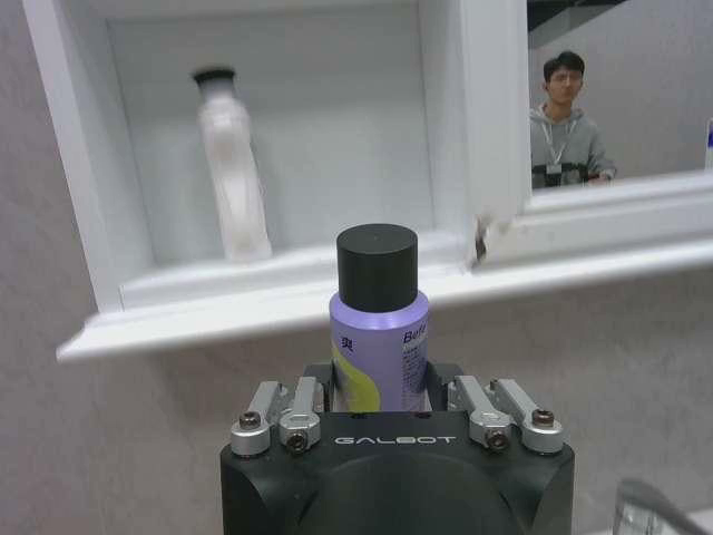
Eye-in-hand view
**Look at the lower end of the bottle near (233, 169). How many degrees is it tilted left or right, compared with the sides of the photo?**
Right by 10°.

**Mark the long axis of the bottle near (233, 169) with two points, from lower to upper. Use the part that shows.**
(250, 260) and (215, 68)

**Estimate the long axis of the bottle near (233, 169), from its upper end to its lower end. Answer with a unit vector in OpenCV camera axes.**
x=0.12, y=0.97, z=0.21

